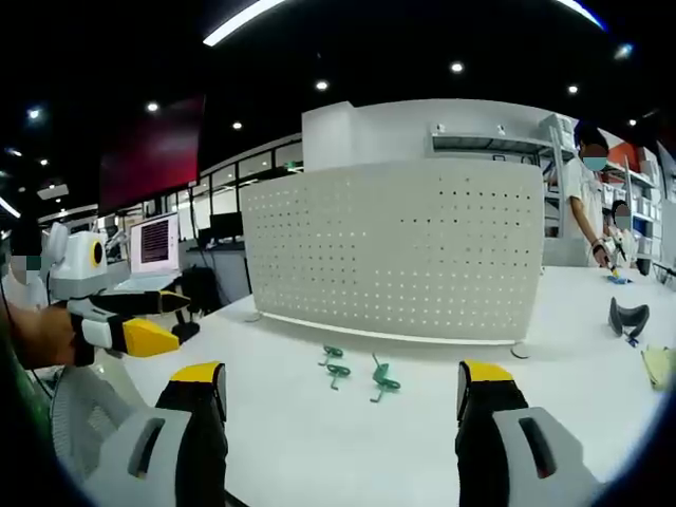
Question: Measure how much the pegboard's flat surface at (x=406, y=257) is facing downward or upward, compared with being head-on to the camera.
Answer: 12° downward

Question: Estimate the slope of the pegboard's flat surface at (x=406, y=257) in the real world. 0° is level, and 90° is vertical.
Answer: 90°

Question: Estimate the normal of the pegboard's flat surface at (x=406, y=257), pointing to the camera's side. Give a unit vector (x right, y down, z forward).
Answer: [-0.41, 0.20, -0.89]

